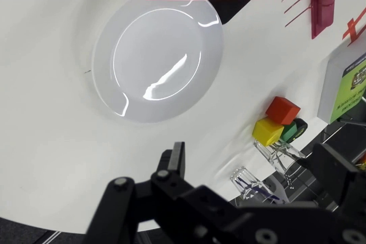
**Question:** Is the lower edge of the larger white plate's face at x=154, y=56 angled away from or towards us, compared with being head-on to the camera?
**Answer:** Away from us

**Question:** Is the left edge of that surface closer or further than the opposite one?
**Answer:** Closer

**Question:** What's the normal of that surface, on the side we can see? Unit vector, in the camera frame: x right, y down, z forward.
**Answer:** [0.48, 0.56, -0.67]

